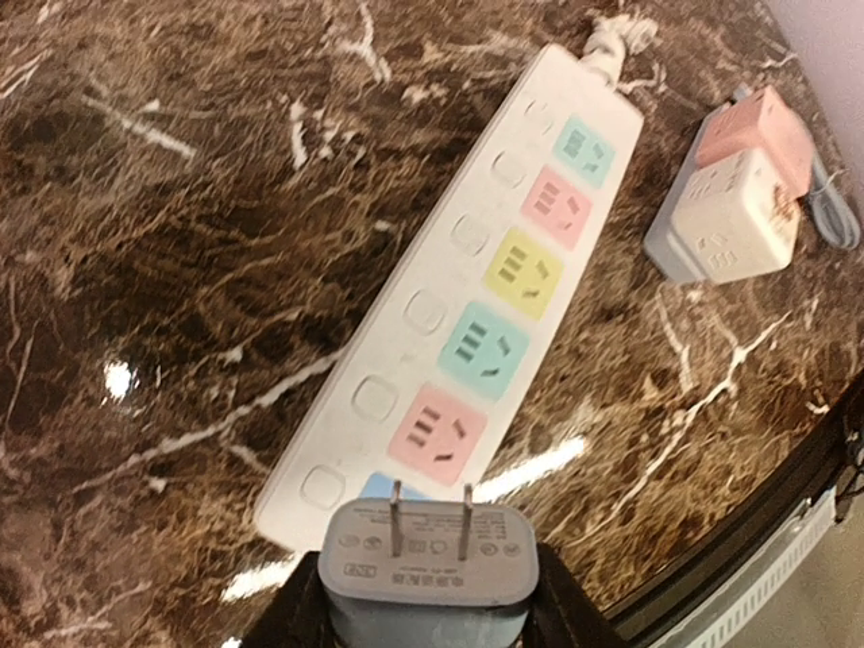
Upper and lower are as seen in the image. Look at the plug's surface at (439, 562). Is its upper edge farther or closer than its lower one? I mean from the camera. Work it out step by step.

Normal (right, down, forward): [0.04, -0.83, -0.55]
Result: Farther.

